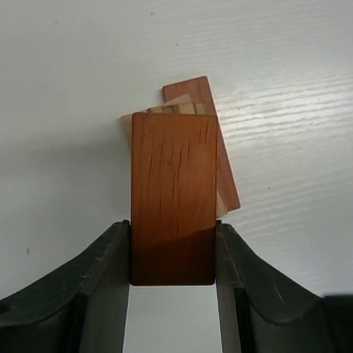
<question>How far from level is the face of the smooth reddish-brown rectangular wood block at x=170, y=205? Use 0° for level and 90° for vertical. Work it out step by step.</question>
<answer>Normal (right, down, forward): x=0.03, y=0.04, z=-1.00
Up: x=0.05, y=0.08, z=-1.00
Result: 2 degrees</answer>
